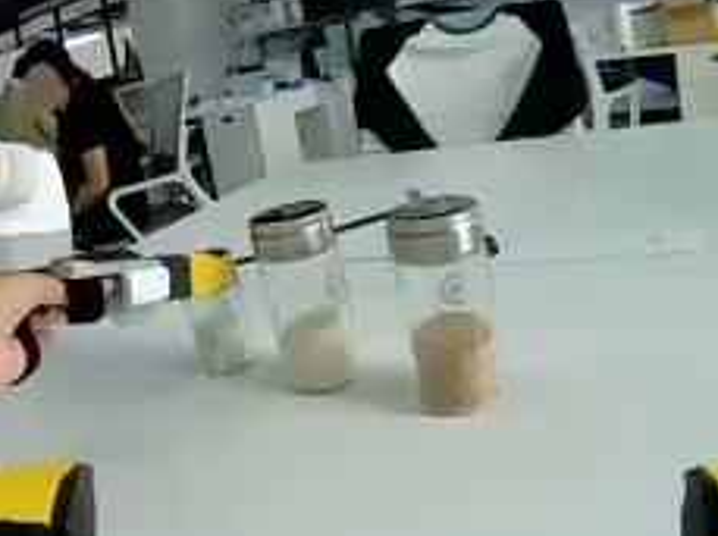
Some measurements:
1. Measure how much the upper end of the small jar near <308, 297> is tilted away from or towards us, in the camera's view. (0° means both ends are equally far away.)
20 deg towards
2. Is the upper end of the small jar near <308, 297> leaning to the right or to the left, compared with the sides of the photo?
Left
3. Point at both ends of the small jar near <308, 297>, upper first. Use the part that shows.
<289, 203> and <328, 392>
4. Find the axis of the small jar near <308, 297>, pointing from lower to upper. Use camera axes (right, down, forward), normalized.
(-0.17, -0.94, -0.31)
